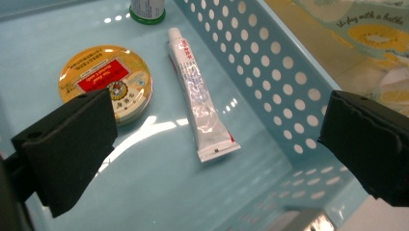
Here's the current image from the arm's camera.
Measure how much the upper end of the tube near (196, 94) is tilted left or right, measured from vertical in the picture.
left by 20 degrees

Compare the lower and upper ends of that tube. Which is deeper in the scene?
upper

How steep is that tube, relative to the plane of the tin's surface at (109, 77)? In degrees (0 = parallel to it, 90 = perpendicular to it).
1 degree

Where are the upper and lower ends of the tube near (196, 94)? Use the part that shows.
(171, 28) and (219, 156)

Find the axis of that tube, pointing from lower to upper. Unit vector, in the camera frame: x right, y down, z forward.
x=-0.33, y=-0.90, z=0.27

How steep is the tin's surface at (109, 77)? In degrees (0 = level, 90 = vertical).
2 degrees

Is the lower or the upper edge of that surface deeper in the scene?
upper

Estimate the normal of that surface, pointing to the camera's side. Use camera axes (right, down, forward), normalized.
x=0.19, y=-0.36, z=-0.91

